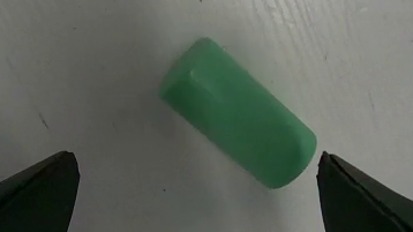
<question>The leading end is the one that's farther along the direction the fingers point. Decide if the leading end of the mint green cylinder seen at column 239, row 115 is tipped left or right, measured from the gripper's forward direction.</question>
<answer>left</answer>
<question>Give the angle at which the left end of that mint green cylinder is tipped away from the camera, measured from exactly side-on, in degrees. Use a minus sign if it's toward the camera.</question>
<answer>-17</answer>
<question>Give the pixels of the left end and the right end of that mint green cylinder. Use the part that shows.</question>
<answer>column 179, row 59 and column 301, row 171</answer>
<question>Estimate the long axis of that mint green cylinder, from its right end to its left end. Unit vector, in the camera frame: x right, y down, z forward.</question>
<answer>x=-0.72, y=-0.65, z=-0.23</answer>
